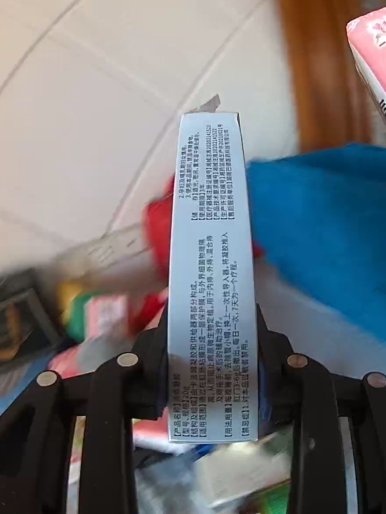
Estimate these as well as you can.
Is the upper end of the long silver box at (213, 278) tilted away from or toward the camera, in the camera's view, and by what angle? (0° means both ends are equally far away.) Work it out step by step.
Ends: upper (210, 112); lower (216, 443)
Axis, lower to upper (right, down, forward): [0.01, -0.95, 0.32]
Result: 21° away.
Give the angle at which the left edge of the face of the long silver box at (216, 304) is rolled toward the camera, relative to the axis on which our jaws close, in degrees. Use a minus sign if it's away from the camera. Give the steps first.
Normal (right, down, forward): [-0.10, -0.32, -0.94]
Line between the fingertips: [1.00, 0.01, -0.05]
Result: -3
